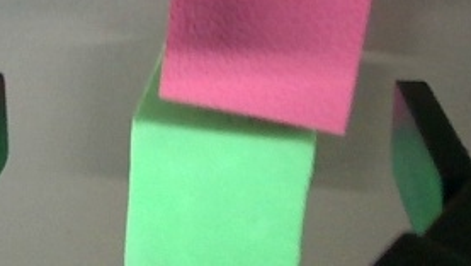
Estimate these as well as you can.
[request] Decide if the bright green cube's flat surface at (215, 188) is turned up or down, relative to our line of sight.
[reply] down
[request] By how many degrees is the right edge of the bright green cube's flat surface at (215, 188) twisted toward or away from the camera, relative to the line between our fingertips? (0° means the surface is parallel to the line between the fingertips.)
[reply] 7° toward the camera
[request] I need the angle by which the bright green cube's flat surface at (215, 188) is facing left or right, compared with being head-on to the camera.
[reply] 11° left
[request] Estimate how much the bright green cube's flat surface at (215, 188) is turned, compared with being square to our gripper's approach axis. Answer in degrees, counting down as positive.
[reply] 6
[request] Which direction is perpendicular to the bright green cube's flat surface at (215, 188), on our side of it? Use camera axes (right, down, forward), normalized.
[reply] [-0.12, 0.55, -0.83]
